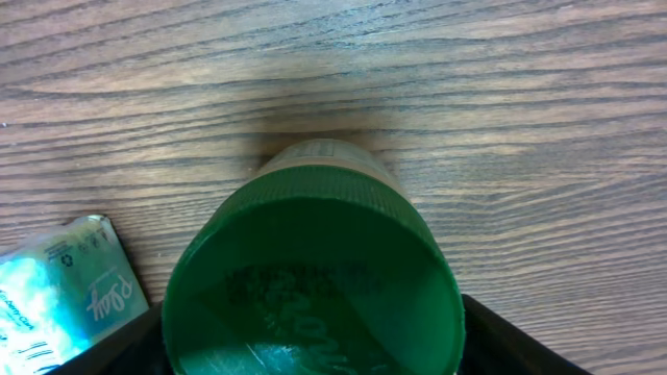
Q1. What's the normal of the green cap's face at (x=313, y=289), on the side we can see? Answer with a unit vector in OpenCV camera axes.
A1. (0.03, 0.22, -0.98)

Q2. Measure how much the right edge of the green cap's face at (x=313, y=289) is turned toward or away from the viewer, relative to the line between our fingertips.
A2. 2 degrees away

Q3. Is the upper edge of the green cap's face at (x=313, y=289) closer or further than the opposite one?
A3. closer

